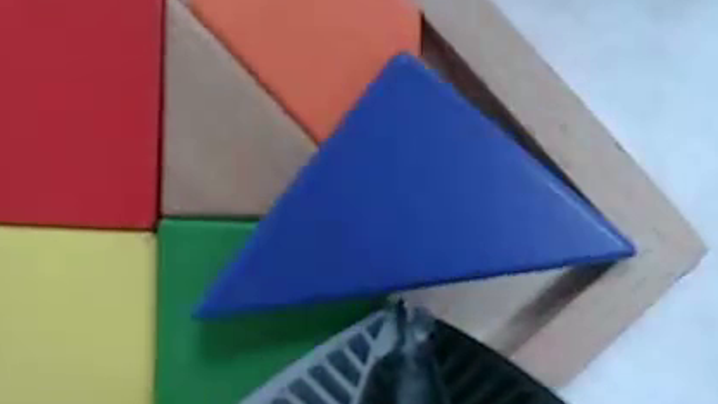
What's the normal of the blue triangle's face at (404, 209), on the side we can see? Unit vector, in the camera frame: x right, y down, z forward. x=-0.03, y=-0.02, z=-1.00
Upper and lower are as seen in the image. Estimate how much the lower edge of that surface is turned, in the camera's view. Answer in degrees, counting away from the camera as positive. -1
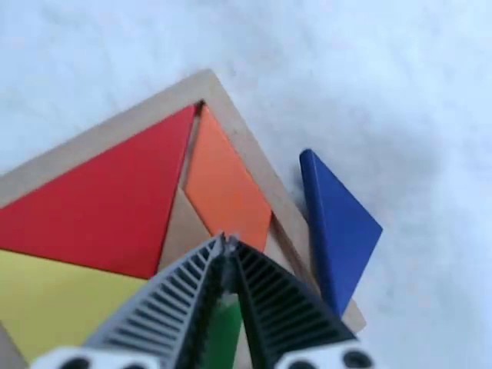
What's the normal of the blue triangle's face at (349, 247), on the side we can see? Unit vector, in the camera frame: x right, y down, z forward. x=0.38, y=-0.05, z=-0.92
